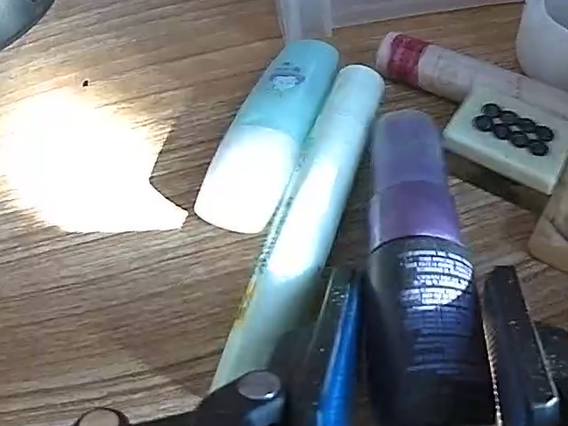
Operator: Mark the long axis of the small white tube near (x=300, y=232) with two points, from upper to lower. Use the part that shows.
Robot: (x=369, y=67) and (x=238, y=397)
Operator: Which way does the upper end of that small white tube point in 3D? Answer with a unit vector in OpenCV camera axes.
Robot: [0.35, -0.80, 0.49]
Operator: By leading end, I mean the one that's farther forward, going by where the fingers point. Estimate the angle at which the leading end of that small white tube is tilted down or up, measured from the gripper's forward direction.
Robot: 33° up
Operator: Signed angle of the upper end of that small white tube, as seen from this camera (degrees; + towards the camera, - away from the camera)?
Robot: -32
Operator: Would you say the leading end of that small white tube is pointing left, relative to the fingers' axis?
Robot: no
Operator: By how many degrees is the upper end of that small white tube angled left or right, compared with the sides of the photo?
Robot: 22° right
